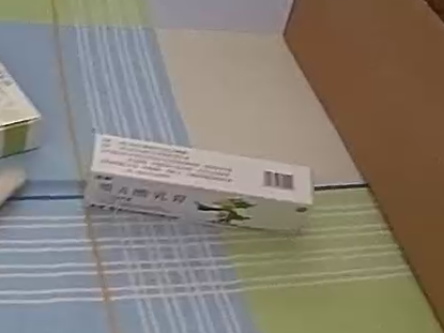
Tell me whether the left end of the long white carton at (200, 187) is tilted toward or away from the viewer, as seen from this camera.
toward
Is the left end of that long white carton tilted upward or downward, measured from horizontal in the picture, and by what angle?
up by 8°
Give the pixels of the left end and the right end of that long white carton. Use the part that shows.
(87, 171) and (312, 203)
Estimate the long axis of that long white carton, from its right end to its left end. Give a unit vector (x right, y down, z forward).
x=-0.97, y=-0.14, z=-0.19
